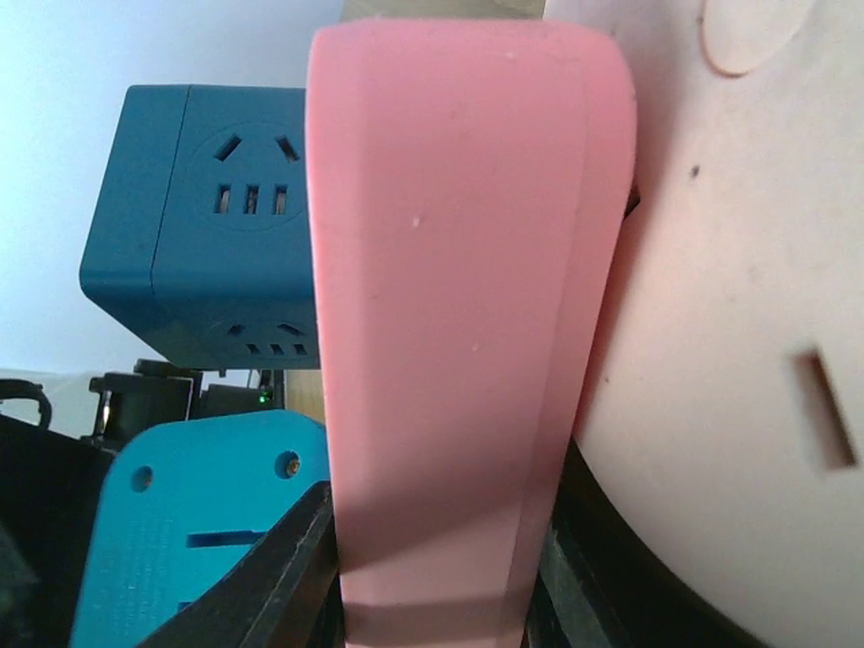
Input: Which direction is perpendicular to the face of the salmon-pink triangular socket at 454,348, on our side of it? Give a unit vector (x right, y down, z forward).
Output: (-0.01, 0.48, -0.88)
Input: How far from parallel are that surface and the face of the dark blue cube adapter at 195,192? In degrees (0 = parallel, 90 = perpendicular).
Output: 48°
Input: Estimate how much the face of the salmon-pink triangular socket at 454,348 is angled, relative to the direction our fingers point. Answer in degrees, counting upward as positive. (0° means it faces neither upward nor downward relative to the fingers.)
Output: -3
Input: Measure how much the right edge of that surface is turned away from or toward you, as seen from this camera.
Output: 2° away from me
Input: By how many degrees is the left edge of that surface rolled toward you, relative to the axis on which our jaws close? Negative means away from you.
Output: 0
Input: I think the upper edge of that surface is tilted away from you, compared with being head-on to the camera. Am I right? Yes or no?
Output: no
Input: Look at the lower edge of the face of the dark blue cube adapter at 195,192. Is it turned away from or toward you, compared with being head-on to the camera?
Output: toward me
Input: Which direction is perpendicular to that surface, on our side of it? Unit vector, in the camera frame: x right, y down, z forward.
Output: (0.04, -0.33, -0.94)
